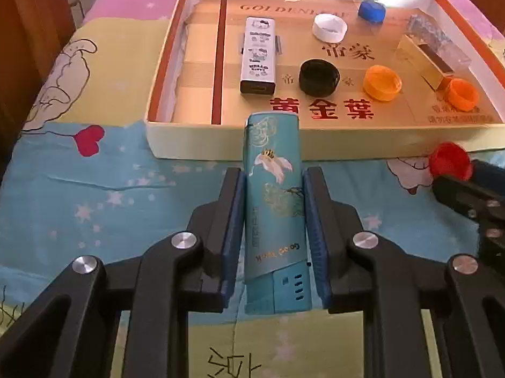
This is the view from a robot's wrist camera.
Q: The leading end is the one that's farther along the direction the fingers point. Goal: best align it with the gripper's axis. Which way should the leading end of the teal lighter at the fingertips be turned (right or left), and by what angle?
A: turn it right by 2 deg
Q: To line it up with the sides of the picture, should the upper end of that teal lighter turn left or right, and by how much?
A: turn it right by 2 deg
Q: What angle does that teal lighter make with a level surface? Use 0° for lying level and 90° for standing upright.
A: 7 deg
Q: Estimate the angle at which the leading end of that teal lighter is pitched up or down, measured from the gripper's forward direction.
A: up by 36 deg
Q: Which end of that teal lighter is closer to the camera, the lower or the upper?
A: lower
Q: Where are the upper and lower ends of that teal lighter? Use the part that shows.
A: <273, 111> and <278, 315>
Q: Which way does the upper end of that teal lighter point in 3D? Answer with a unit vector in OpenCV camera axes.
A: [0.01, -0.93, 0.37]
